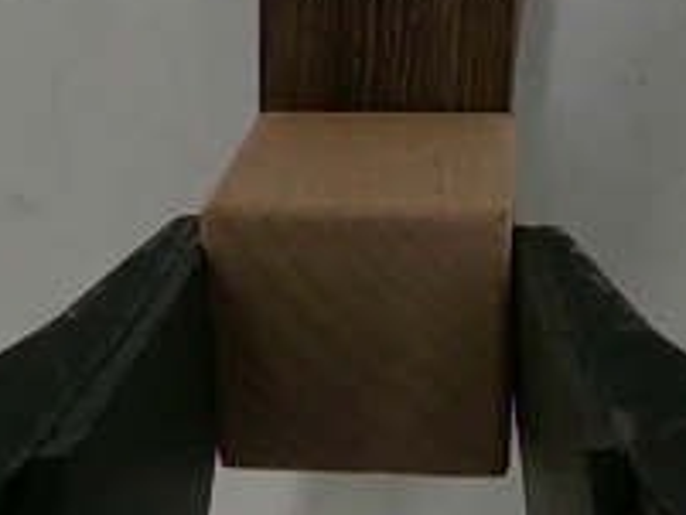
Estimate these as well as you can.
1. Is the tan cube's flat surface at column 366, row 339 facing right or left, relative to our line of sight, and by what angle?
Left by 11 degrees.
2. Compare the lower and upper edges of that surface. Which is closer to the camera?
Upper.
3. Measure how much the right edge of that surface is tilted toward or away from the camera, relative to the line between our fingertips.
Toward by 8 degrees.
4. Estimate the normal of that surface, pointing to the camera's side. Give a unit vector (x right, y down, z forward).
x=-0.18, y=0.37, z=-0.91
